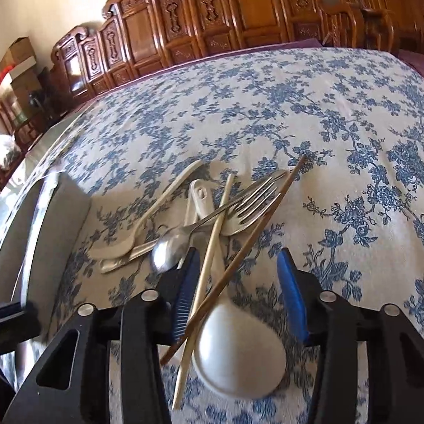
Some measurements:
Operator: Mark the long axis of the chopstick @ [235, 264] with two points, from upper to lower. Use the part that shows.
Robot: [304, 156] and [162, 366]
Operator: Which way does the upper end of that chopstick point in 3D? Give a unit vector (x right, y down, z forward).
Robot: x=0.57, y=-0.66, z=0.49
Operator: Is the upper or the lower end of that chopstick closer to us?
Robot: lower
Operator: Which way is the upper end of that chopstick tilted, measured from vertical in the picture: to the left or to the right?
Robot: right
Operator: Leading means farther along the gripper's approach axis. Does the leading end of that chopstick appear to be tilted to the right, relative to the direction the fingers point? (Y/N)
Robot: Y
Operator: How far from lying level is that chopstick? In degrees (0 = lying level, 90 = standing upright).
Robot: 10°
